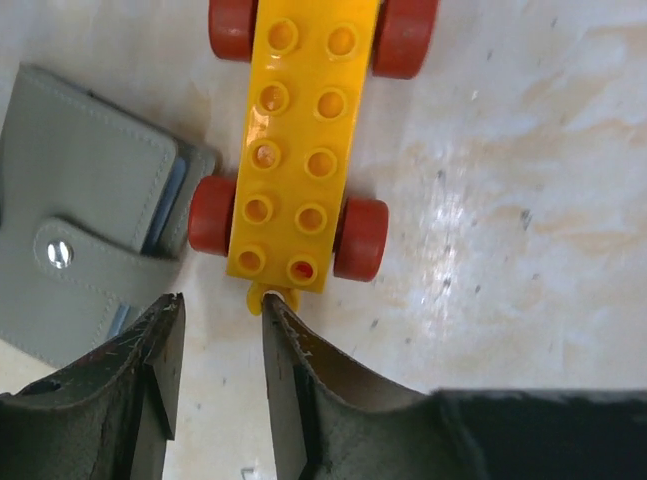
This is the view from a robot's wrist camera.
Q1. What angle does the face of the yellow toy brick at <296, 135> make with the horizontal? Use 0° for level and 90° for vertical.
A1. 2 degrees

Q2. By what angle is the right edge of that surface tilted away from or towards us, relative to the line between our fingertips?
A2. 12 degrees towards us

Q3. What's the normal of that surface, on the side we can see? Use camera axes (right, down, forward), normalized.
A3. [0.01, 0.24, -0.97]

